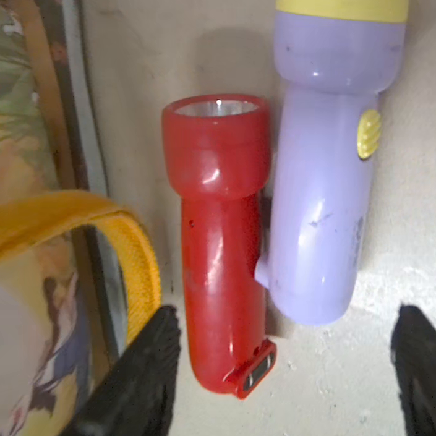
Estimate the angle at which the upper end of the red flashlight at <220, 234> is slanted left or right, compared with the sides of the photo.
3 degrees left.

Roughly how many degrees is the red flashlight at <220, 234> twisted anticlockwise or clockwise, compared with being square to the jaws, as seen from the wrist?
1 degree anticlockwise.

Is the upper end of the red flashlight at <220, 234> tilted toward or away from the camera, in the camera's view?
Toward the camera.

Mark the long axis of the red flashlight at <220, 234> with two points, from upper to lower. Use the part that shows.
<212, 94> and <228, 401>

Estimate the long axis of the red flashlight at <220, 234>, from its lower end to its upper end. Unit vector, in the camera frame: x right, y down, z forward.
x=-0.07, y=-0.87, z=-0.48

